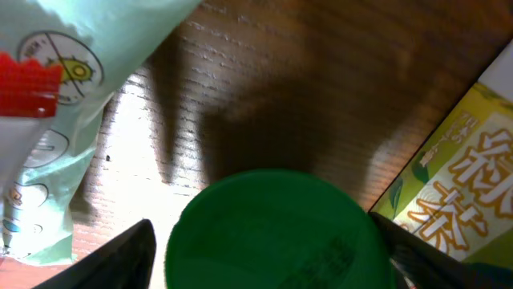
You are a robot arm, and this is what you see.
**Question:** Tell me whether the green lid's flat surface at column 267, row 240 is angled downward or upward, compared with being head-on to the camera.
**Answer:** up

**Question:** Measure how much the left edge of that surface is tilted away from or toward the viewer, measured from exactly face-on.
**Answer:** toward by 3°

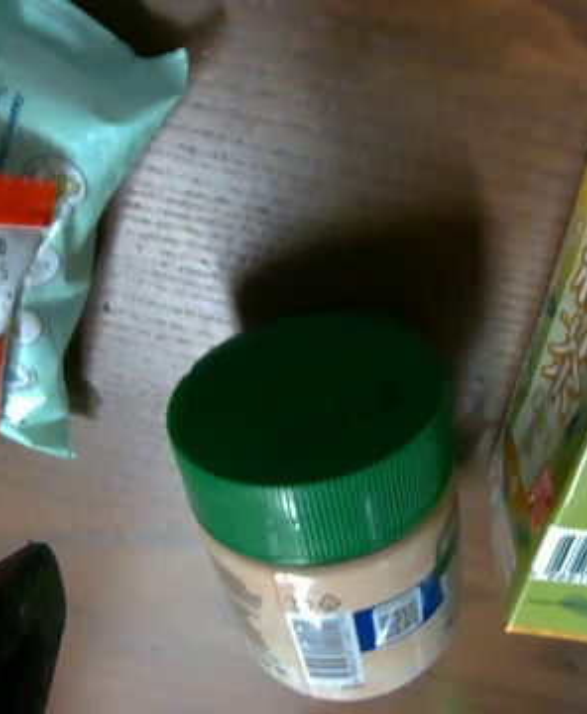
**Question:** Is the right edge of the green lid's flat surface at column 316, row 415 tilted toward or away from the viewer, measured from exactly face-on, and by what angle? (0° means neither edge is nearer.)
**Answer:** toward by 12°

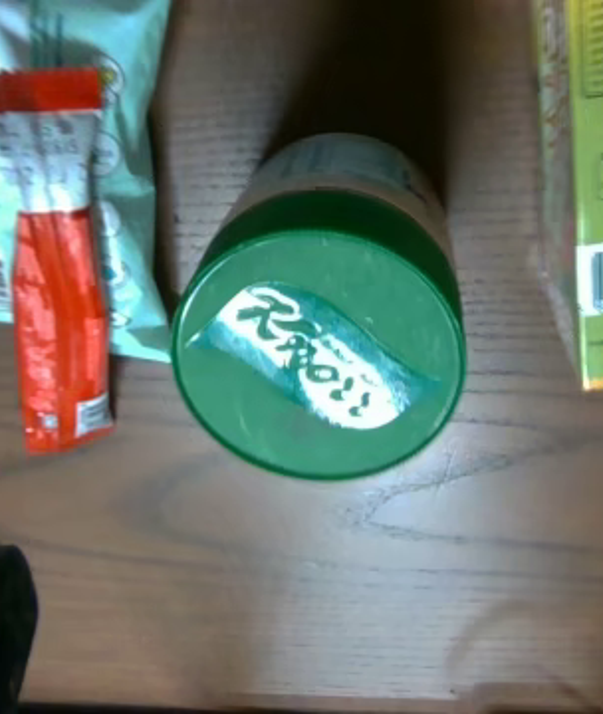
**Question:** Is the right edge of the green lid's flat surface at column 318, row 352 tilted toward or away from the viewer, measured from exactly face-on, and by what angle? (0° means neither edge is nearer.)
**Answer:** toward by 6°

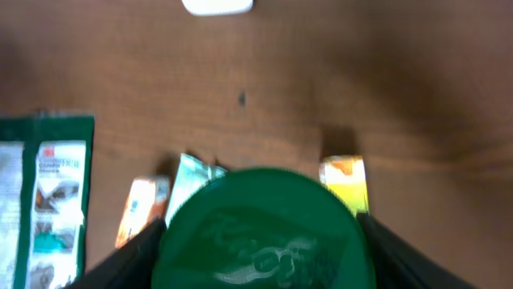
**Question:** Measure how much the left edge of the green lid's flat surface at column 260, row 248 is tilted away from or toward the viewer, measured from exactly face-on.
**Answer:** 0°

